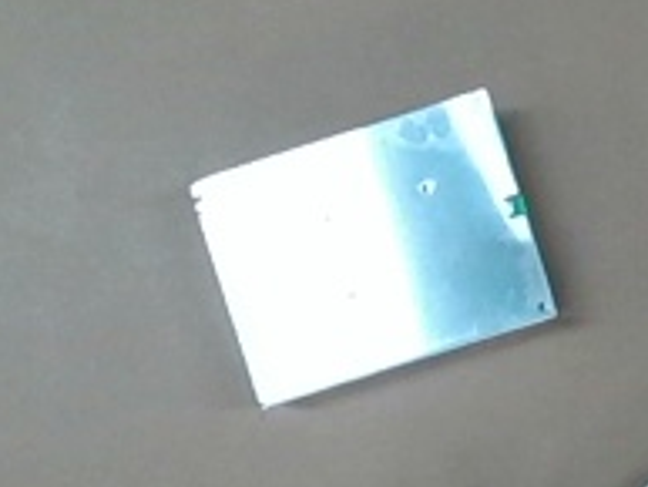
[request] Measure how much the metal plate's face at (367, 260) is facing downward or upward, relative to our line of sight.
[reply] 2° up.
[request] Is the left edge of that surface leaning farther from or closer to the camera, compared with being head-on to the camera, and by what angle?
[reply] 7° farther.
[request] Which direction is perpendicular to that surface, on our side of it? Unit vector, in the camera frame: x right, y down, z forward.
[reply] x=-0.15, y=-0.04, z=-0.99
